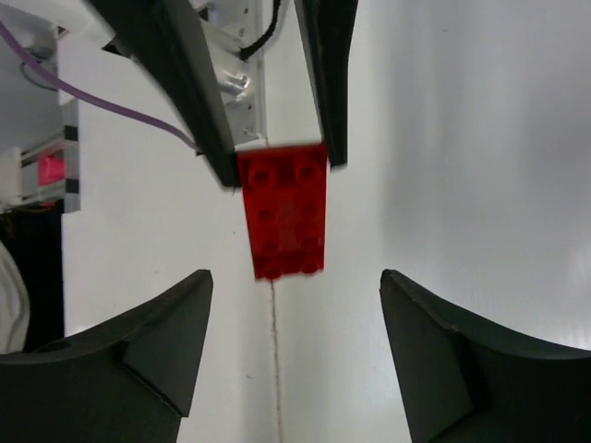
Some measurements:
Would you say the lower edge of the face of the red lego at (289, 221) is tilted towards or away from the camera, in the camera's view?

away

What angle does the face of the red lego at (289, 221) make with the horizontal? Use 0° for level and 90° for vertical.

57°

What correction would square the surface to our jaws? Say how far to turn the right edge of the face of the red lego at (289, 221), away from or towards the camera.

turn it 7° towards the camera

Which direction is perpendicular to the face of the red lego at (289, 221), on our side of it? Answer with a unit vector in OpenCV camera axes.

[0.12, 0.61, -0.78]

